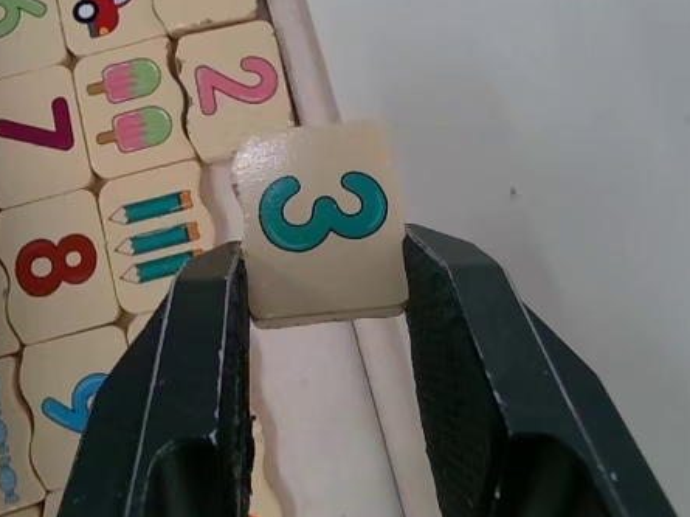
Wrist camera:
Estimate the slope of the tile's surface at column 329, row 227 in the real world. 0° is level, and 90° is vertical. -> 10 degrees.
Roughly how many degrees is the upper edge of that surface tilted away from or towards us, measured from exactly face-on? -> Away from us by 17 degrees.
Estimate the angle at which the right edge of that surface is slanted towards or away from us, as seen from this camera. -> Away from us by 1 degree.
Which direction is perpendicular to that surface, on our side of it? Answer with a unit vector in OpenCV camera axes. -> (0.04, -0.25, -0.97)
